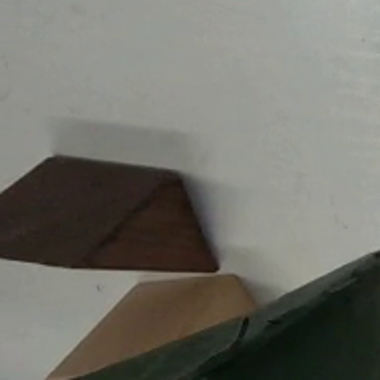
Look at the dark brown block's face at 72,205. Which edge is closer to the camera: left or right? right
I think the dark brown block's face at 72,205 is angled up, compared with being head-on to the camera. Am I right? yes
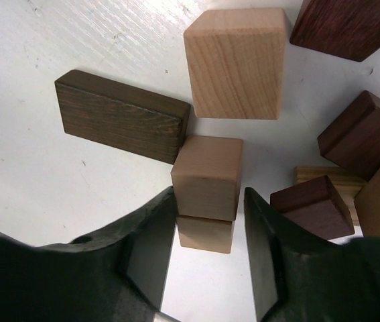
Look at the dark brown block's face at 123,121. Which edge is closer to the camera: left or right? right
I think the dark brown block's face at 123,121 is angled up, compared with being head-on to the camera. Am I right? no
